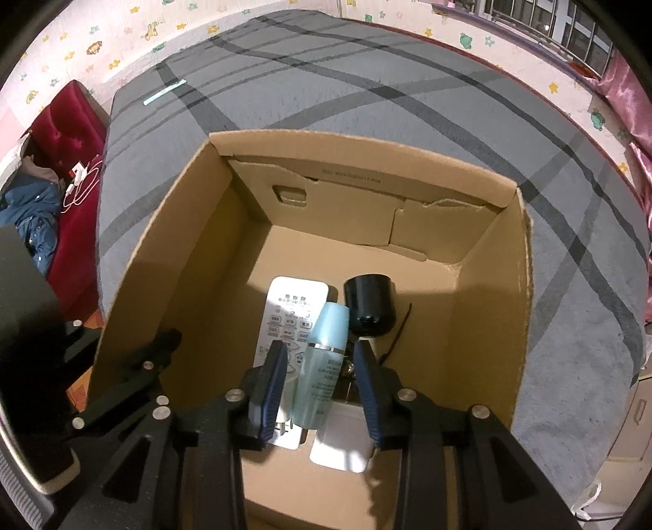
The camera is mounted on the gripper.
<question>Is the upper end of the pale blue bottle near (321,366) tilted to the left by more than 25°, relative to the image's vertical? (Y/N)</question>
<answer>N</answer>
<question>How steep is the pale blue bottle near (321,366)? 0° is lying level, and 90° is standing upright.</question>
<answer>3°</answer>
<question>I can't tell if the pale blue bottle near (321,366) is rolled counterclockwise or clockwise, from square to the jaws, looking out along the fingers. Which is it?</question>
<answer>CW</answer>
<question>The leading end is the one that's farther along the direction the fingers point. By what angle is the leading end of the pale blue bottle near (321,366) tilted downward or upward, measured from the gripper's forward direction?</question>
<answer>56° up</answer>
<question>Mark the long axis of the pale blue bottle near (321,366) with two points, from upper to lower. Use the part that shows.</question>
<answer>(337,301) and (305,429)</answer>
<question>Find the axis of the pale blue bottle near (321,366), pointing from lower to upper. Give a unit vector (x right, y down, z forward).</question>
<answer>[0.23, -0.90, 0.38]</answer>
